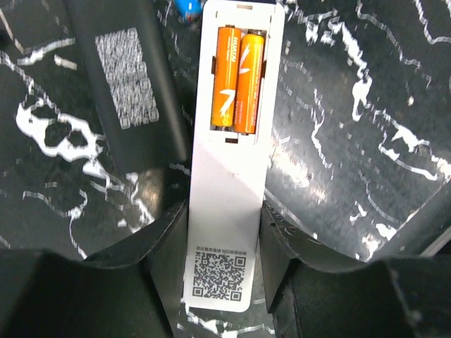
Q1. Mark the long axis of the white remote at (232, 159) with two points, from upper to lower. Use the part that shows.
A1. (248, 1) and (216, 310)

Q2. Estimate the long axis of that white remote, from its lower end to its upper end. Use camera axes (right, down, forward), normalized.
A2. (0.10, -0.99, -0.14)

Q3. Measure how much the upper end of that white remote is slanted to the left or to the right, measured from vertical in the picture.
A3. To the right by 6 degrees

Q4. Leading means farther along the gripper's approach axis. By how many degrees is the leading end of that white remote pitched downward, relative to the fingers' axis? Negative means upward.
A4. -49

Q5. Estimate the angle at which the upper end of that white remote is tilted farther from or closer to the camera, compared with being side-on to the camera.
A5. Closer to the camera by 8 degrees

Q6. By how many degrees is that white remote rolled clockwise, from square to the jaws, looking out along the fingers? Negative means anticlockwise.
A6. 7

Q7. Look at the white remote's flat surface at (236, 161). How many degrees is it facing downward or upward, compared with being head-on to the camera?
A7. Downward by 6 degrees

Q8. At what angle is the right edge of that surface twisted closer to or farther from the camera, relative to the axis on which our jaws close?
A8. Closer to the camera by 1 degree

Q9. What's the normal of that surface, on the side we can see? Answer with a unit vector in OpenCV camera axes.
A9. (-0.02, 0.13, -0.99)

